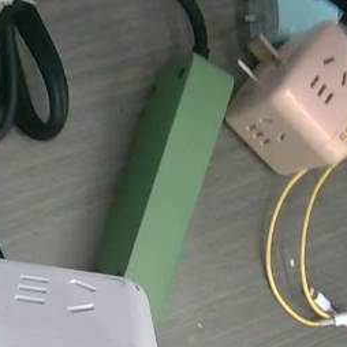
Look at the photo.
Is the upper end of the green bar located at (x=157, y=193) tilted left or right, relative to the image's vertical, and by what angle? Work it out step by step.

Ends: upper (x=198, y=54); lower (x=120, y=316)
Result: right by 17 degrees

